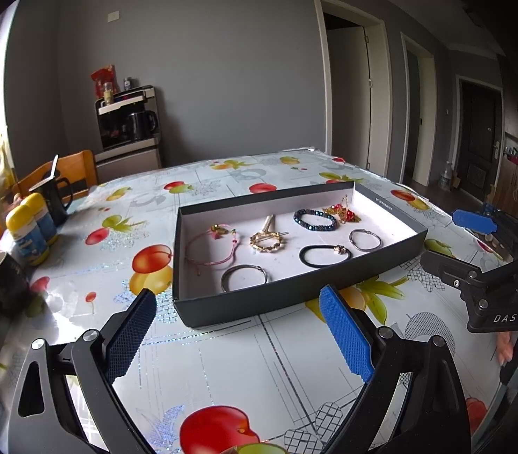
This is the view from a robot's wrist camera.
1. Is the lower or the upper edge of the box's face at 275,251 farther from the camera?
Upper.
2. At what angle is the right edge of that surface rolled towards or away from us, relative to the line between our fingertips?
6° towards.
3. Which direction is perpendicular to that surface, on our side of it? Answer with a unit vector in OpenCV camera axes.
(-0.04, -0.83, -0.55)
